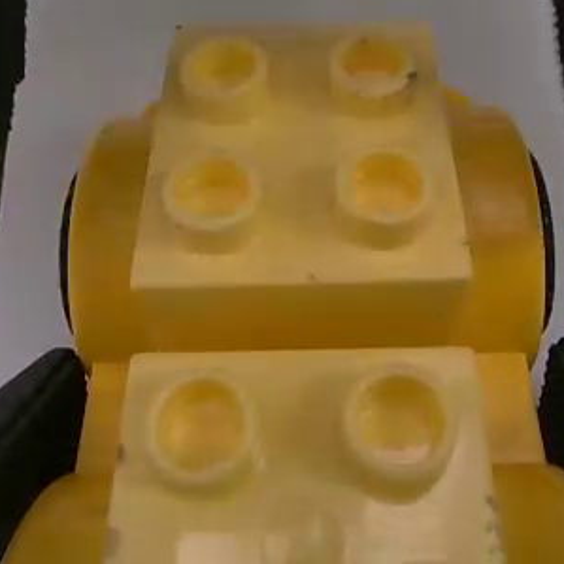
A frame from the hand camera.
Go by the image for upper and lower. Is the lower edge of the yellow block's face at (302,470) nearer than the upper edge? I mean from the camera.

Yep

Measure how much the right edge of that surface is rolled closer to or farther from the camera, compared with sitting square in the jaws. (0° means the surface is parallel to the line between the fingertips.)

1° closer

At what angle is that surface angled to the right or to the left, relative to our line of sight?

2° left

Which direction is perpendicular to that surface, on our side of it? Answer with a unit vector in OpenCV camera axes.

[-0.06, -0.41, -0.91]

